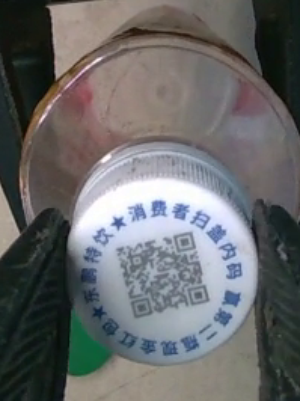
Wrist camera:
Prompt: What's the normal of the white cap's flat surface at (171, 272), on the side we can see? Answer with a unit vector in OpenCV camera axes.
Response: [-0.02, 0.44, -0.90]

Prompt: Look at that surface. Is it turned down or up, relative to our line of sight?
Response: down

